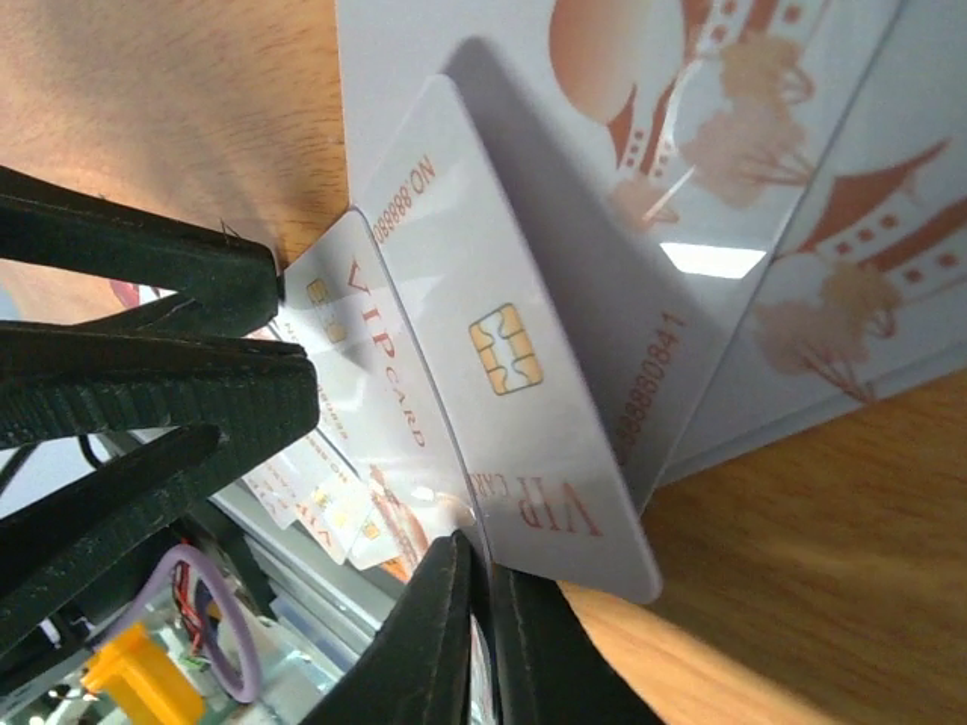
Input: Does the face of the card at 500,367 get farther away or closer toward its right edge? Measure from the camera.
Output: closer
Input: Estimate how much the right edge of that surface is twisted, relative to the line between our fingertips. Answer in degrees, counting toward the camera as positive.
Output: 51
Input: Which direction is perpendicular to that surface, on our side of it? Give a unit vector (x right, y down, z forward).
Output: [-0.78, 0.34, -0.53]
